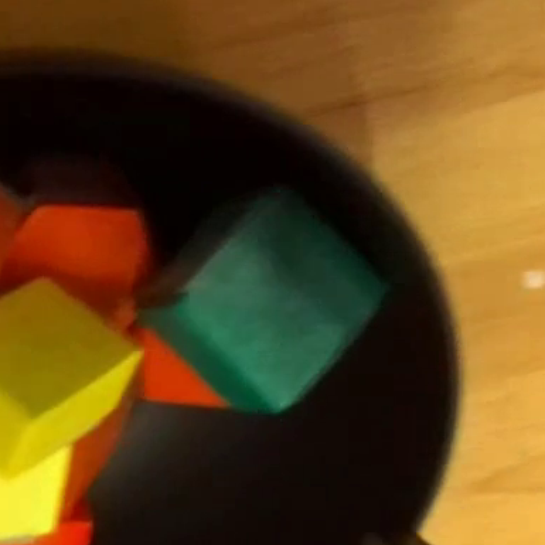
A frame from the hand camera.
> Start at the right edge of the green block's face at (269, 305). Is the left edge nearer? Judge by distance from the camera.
yes
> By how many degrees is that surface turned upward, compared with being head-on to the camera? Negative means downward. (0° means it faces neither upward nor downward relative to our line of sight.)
-2
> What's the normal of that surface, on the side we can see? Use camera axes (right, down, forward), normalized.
(0.44, 0.00, -0.90)
